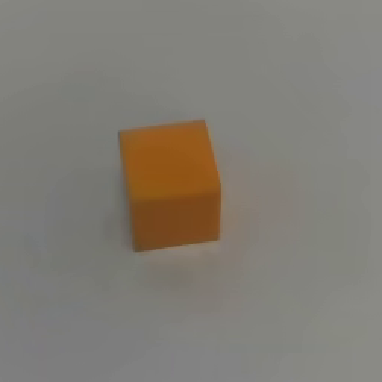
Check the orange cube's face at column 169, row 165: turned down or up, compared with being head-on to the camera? Up.
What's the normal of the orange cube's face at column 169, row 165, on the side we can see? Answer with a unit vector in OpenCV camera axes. [0.01, -0.62, -0.78]
